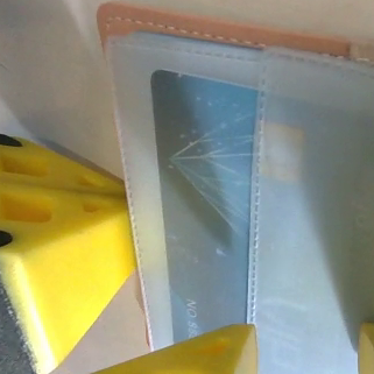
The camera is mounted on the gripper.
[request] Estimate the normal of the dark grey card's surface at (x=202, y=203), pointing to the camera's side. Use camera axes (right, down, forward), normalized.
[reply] [-0.61, 0.38, -0.69]
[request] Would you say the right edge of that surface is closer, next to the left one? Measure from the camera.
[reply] Yes
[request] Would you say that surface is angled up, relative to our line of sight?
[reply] No
